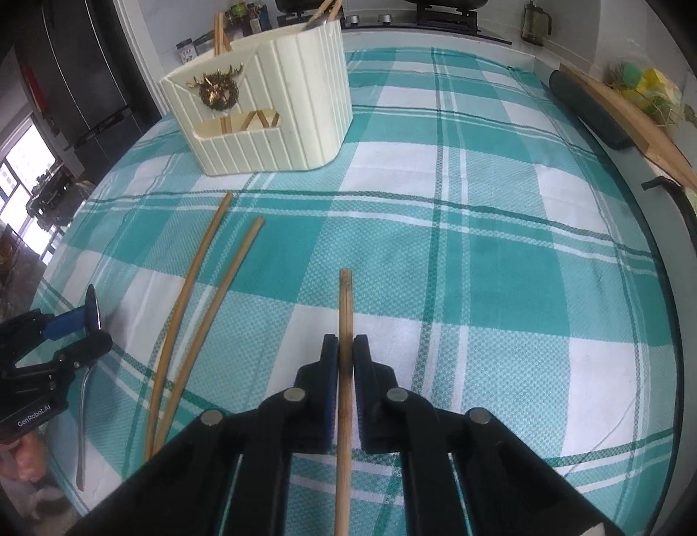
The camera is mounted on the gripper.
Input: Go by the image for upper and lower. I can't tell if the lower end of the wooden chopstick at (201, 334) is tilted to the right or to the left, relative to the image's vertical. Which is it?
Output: Left
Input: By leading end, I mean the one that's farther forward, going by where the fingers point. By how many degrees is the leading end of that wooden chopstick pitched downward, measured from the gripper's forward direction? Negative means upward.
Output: -46
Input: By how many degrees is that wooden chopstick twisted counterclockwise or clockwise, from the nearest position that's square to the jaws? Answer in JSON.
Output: {"direction": "CW", "degrees": 24}
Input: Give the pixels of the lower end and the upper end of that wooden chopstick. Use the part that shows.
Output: (156, 455) and (263, 217)
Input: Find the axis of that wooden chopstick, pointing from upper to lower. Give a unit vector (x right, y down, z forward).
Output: x=-0.29, y=0.83, z=-0.48
